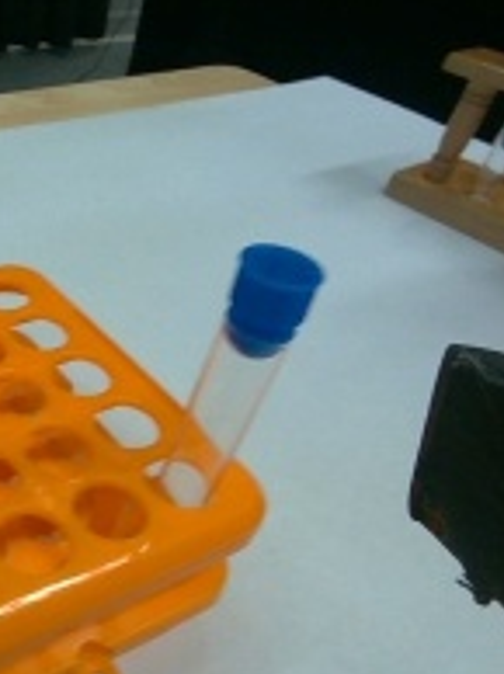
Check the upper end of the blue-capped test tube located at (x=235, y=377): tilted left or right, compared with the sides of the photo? Right.
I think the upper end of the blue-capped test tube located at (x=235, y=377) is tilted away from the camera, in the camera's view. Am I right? No.
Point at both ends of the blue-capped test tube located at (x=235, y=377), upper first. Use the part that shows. (x=288, y=247) and (x=183, y=504)
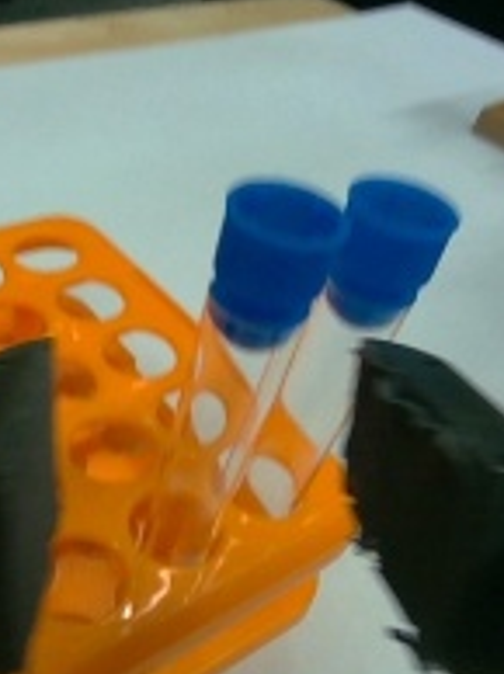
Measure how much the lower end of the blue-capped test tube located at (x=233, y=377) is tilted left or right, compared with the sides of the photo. 19° left.
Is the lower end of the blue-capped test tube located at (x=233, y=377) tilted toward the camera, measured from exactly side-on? No.
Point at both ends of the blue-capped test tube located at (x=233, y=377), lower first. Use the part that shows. (x=168, y=564) and (x=299, y=186)
